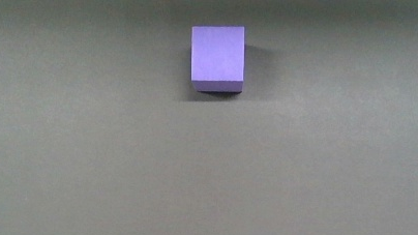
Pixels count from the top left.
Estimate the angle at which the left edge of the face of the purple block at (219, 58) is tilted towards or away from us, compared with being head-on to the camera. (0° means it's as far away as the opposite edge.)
4° away.
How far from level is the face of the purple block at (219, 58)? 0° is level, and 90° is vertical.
4°.
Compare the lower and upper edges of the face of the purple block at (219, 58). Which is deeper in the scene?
Upper.
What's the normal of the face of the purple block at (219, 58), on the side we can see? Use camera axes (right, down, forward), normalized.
(-0.10, -0.10, -0.99)
